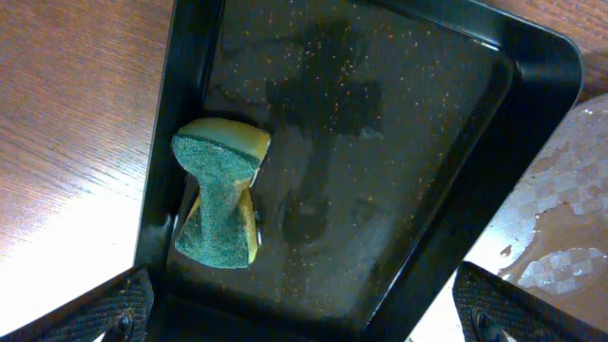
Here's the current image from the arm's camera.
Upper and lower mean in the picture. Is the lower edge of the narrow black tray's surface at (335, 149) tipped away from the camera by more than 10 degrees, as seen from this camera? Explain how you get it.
Normal (right, down, forward): (-0.06, 0.37, -0.92)
Result: yes
